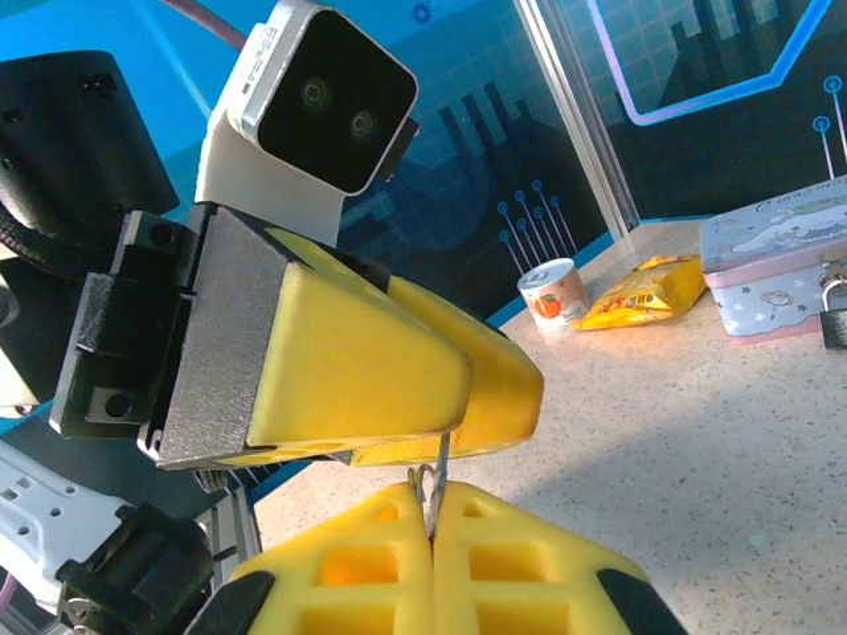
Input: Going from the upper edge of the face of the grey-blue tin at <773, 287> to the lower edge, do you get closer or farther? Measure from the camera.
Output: farther
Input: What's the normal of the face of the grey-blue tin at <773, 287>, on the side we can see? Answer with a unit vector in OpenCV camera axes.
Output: [-0.37, 0.53, -0.76]
